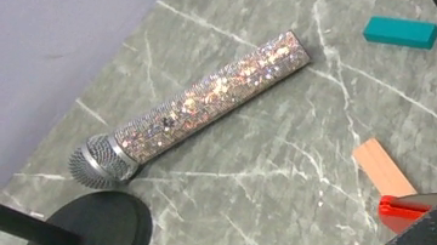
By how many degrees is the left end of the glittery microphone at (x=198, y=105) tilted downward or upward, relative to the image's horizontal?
downward by 31 degrees

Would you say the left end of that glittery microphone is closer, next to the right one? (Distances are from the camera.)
no

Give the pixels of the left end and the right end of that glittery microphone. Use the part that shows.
(x=76, y=179) and (x=300, y=44)

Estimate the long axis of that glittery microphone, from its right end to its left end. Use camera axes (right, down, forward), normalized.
(-0.81, 0.57, 0.13)

